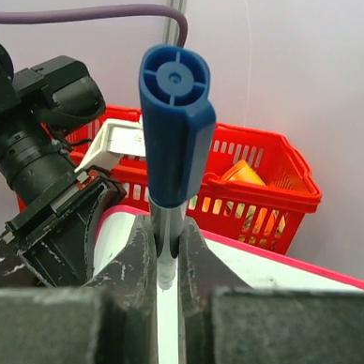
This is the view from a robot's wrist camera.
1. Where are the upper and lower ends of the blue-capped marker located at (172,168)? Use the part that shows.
(181,45) and (164,288)
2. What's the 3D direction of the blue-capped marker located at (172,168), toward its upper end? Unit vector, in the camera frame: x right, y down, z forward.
[0.06, -0.48, -0.88]
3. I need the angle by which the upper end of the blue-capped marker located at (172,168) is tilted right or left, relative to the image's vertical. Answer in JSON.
{"direction": "right", "degrees": 4}
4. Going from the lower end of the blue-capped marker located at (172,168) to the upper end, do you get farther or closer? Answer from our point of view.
Closer.
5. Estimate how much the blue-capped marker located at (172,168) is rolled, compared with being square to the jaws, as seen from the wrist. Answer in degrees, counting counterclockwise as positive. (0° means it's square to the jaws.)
-3
